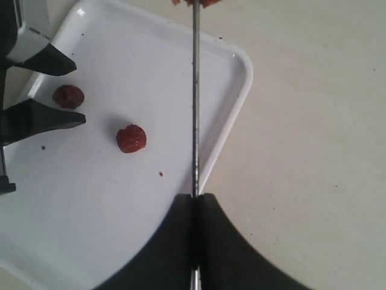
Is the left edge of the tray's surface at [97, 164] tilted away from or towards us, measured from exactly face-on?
away

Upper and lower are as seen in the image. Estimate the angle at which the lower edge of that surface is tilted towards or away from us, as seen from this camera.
7 degrees towards

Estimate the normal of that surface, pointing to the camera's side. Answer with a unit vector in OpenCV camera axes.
[-0.13, -0.16, -0.98]

